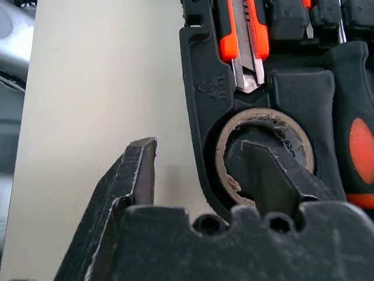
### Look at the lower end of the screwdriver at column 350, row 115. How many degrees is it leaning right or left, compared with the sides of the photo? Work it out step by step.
Ends: lower column 354, row 207; upper column 346, row 18
Result: Right by 3°.

